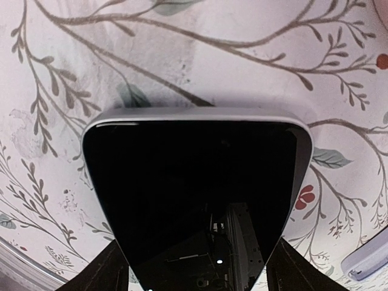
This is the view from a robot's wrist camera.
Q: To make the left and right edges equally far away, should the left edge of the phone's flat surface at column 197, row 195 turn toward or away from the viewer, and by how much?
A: turn it 1° away from the viewer
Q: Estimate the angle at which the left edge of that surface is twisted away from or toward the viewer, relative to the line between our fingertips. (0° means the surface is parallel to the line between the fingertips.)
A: 0°
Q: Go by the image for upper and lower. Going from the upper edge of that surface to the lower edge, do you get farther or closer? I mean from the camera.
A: farther
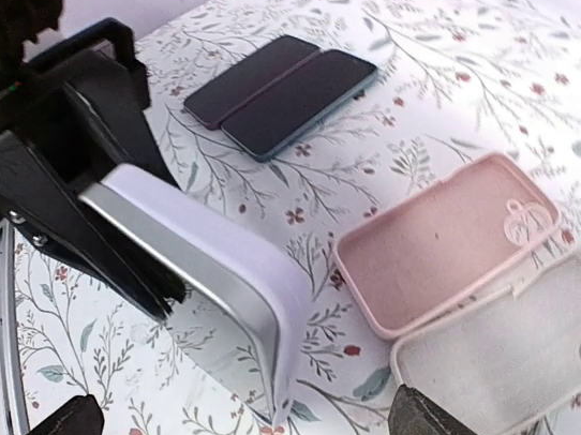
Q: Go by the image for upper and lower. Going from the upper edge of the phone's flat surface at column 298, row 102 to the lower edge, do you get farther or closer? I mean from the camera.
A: closer
